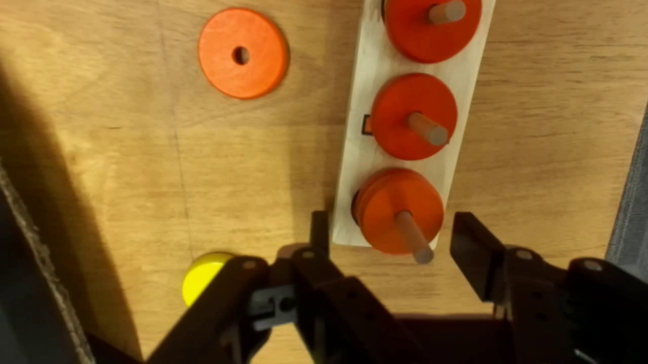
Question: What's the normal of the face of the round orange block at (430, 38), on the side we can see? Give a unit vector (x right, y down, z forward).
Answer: (0.05, 0.38, -0.92)

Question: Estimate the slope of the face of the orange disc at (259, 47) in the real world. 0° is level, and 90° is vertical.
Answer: 1°

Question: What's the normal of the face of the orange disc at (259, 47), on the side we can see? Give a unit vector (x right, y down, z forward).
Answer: (0.02, 0.33, -0.94)

